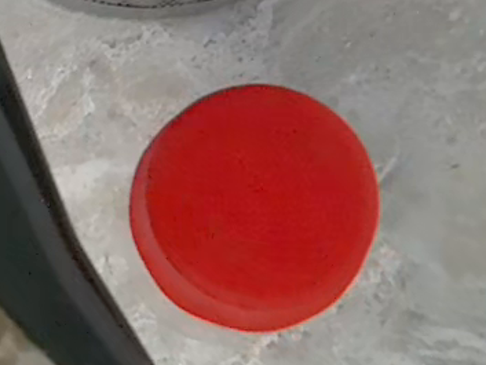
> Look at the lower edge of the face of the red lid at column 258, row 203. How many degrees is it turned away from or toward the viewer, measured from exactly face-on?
6° toward.
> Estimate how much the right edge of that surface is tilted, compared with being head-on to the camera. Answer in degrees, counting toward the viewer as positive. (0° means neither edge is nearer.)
-7
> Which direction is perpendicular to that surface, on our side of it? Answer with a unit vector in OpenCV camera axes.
(0.11, -0.12, -0.99)
